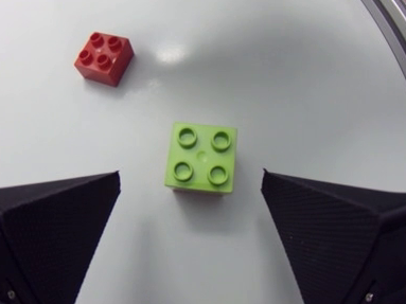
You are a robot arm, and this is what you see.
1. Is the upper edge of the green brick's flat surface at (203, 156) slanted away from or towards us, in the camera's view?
away
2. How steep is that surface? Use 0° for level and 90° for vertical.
0°
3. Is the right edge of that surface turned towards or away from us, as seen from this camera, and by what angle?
away by 2°
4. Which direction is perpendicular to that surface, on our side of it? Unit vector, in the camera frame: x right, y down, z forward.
x=0.03, y=-0.20, z=-0.98
